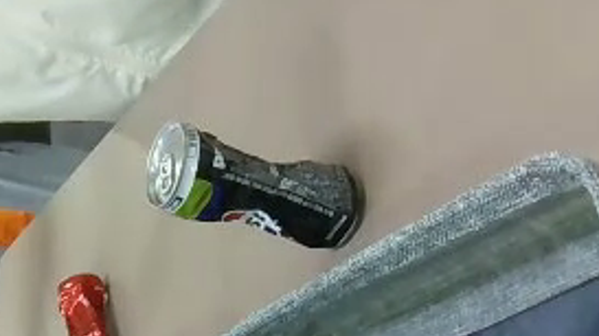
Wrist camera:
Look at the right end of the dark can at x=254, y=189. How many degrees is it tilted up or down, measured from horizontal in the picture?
14° down
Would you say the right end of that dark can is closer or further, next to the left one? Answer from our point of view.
Further
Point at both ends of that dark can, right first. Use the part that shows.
x=361, y=218 and x=147, y=163
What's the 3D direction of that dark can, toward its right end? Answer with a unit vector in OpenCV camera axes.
x=0.84, y=0.23, z=0.49
